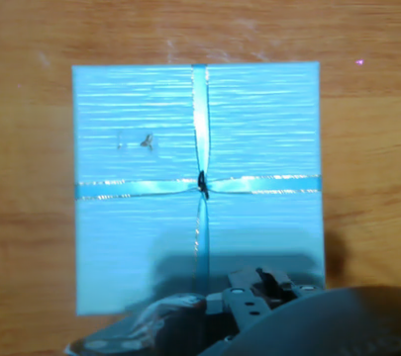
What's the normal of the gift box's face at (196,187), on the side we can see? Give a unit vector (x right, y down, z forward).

(0.06, -0.02, -1.00)

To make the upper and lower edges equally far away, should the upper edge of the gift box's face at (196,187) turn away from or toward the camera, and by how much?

0°

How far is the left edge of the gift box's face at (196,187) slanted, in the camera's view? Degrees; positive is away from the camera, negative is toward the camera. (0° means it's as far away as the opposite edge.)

-3

